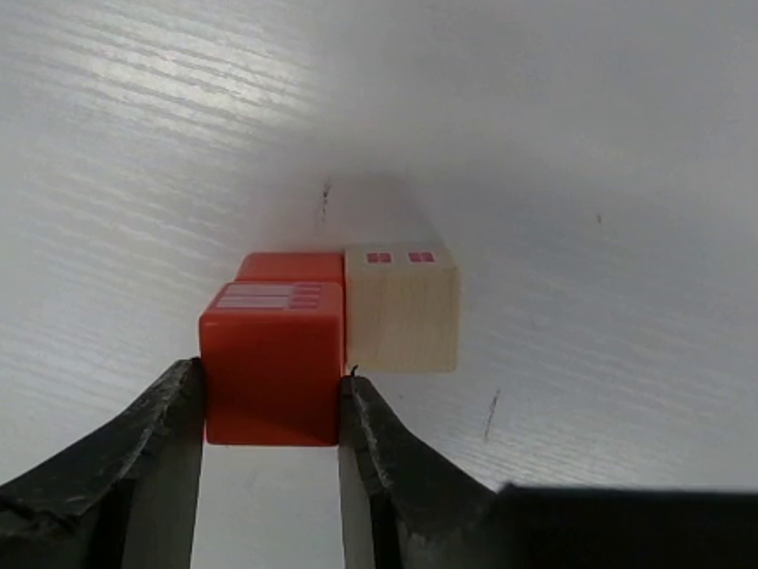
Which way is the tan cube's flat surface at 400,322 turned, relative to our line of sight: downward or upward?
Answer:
Downward
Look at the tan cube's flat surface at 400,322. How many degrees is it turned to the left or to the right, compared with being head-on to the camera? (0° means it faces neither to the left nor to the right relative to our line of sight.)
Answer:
5° to the right
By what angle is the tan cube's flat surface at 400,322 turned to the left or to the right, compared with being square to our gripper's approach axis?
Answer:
3° to the left
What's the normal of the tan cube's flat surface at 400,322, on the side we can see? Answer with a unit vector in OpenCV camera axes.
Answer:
[0.06, 0.25, -0.97]
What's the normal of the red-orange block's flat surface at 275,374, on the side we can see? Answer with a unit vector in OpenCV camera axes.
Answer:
[0.07, 0.24, -0.97]
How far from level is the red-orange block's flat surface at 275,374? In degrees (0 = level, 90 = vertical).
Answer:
3°
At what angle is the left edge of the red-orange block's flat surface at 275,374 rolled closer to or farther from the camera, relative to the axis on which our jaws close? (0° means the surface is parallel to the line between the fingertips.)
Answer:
2° farther from the camera
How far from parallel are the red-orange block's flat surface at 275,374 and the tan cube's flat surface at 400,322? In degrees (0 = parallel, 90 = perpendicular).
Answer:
1°
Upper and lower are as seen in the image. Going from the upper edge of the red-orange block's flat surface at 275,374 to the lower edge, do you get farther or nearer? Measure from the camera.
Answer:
Farther
